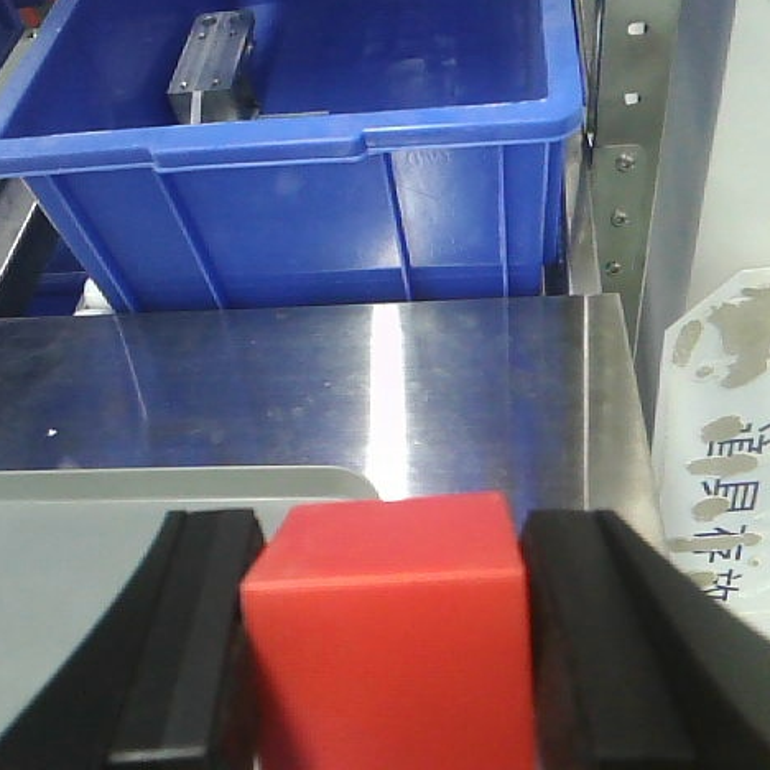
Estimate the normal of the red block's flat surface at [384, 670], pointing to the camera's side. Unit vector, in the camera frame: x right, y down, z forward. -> x=-0.02, y=0.29, z=-0.96
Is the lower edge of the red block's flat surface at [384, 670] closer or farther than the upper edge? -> farther
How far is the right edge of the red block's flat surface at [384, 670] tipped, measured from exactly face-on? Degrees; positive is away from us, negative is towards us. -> -1
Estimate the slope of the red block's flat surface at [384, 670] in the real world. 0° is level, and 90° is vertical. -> 62 degrees
